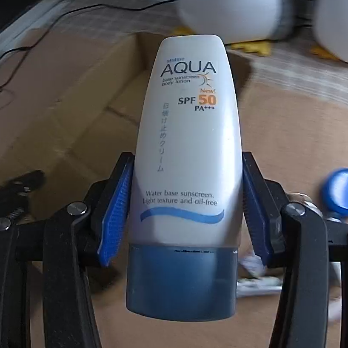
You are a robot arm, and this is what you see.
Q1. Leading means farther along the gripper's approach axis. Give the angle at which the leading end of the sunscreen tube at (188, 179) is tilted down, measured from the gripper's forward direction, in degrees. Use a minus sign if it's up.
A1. -42

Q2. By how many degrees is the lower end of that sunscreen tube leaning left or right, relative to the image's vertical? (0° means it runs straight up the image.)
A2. left by 6°

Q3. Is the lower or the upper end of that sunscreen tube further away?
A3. the upper end

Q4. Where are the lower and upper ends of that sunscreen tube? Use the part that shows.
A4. (171, 320) and (202, 34)

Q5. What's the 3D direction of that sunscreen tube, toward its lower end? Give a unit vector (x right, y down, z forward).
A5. (-0.12, 0.96, -0.24)

